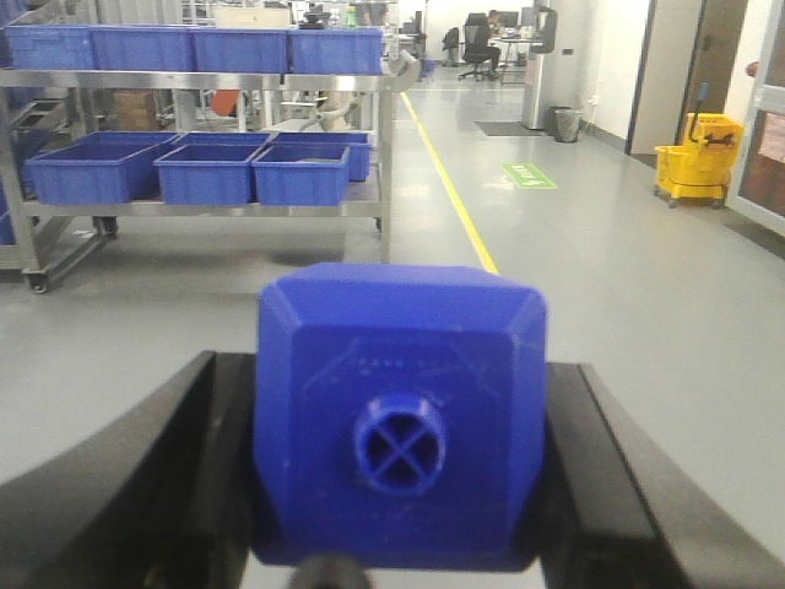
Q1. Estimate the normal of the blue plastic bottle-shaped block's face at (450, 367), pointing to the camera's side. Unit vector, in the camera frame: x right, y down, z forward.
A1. x=0.00, y=0.22, z=-0.98

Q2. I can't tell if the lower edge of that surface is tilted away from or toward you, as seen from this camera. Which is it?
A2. away from me

